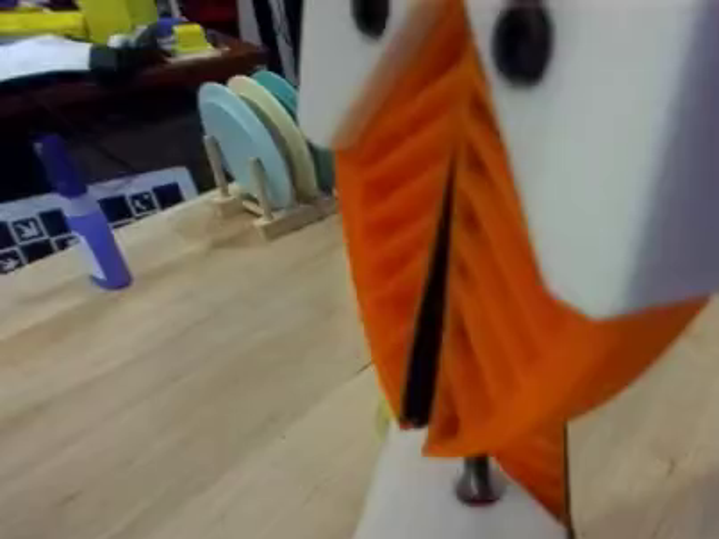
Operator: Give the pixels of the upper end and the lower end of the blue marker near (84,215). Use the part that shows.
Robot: (45,136) and (119,288)
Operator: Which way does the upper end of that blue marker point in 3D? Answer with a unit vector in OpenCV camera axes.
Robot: (-0.20, -0.88, -0.42)
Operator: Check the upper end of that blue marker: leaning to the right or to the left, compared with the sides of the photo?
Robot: to the left
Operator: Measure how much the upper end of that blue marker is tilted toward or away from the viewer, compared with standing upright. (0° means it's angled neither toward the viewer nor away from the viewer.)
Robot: 6° away from the viewer
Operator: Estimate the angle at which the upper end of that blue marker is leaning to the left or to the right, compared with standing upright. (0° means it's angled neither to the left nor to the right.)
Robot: 2° to the left
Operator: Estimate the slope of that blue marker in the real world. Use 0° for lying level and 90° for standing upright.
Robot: 84°
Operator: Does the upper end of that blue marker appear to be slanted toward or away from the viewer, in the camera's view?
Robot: toward the viewer
